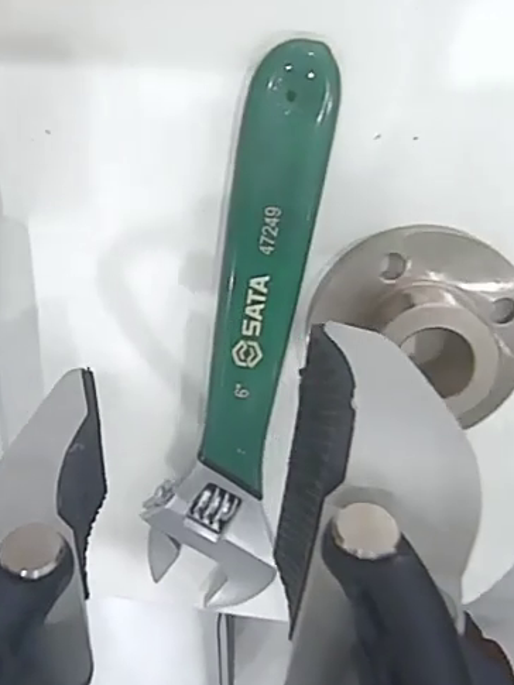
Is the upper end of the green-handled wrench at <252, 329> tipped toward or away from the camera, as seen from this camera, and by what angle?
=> 22° toward the camera.
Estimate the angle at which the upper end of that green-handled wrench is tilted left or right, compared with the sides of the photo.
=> 10° right.
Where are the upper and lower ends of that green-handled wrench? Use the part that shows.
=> <305, 39> and <201, 602>
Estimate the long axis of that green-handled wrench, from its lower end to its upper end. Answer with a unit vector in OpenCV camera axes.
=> [0.17, -0.92, -0.34]
